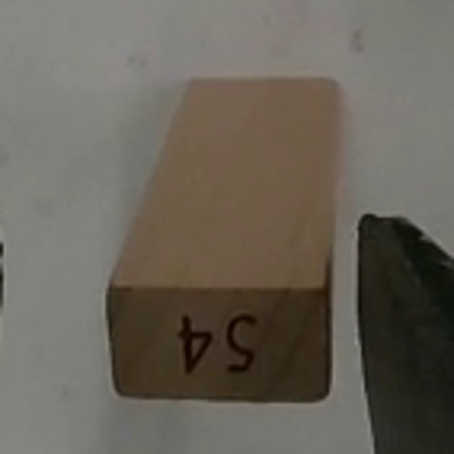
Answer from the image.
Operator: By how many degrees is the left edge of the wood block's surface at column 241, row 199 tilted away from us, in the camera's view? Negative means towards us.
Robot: 2
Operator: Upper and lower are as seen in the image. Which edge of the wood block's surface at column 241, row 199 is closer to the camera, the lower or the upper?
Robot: The lower edge
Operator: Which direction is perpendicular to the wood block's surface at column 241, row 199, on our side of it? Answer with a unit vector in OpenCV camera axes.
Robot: [-0.02, -0.92, -0.40]
